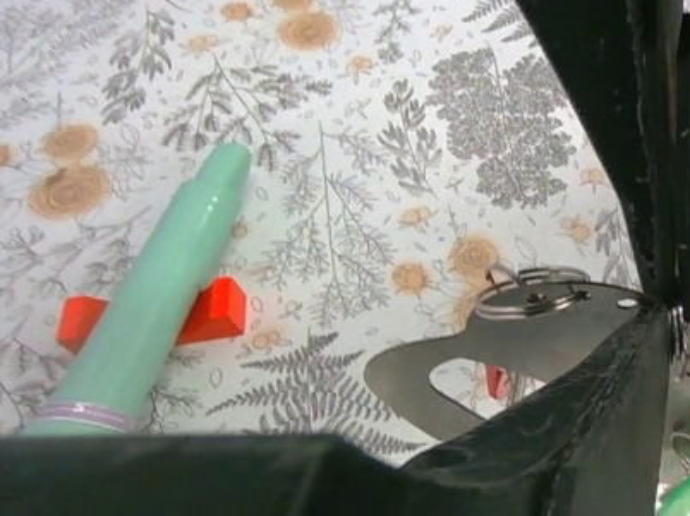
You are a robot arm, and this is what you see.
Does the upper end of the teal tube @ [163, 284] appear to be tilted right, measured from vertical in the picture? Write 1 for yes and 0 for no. 1
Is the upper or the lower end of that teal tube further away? The upper end.
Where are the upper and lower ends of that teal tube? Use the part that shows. [240, 144] and [74, 443]
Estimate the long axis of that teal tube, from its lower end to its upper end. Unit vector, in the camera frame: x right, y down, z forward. (0.28, -0.83, 0.48)
